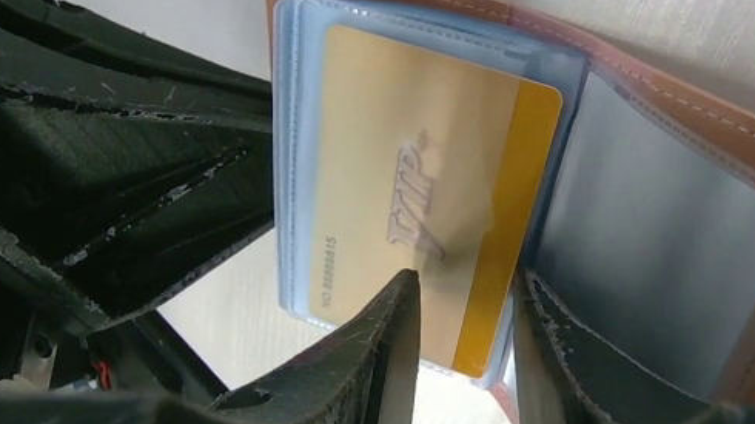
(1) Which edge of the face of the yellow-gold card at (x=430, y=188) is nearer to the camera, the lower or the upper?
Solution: The upper edge
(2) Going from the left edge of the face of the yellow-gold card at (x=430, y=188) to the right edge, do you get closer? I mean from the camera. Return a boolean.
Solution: True
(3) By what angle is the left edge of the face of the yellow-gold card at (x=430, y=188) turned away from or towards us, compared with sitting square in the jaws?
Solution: 18 degrees away from us
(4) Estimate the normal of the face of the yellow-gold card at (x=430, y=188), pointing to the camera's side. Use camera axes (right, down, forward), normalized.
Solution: [-0.44, 0.41, -0.80]
